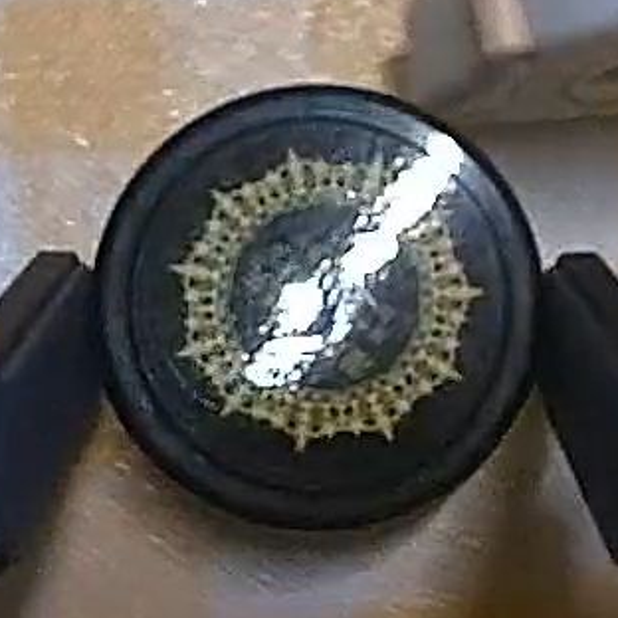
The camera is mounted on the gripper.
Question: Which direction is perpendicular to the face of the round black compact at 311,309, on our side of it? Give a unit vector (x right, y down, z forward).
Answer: [-0.02, -0.05, -1.00]

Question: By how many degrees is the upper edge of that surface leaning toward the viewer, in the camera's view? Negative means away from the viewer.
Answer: -3

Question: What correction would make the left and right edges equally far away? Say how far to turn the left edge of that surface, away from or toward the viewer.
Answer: Turn it toward the viewer by 1 degree.

